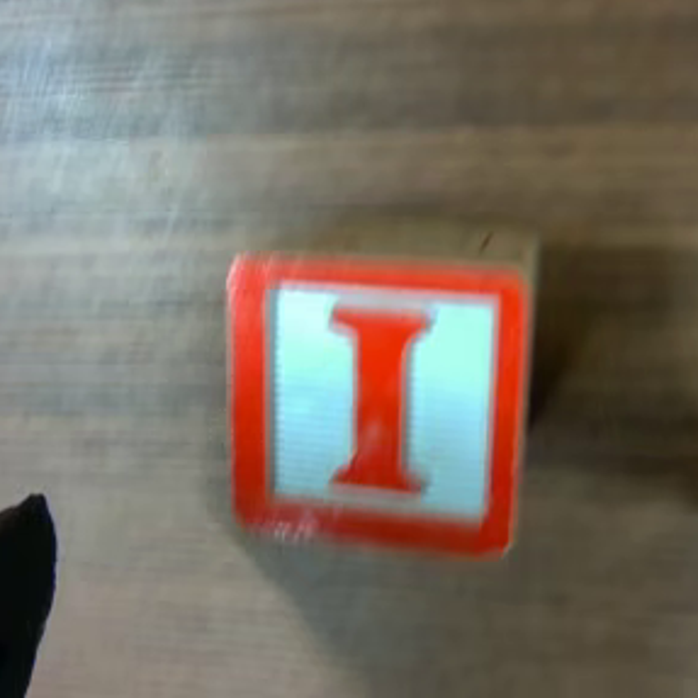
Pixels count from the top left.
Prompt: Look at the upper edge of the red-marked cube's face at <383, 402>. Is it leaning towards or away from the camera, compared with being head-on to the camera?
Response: towards the camera

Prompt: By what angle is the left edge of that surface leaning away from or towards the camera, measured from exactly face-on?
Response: away from the camera by 12°

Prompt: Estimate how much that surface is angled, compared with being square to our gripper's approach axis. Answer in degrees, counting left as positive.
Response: 8

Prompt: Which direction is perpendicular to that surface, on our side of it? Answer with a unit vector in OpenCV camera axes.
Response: (-0.24, 0.29, -0.93)

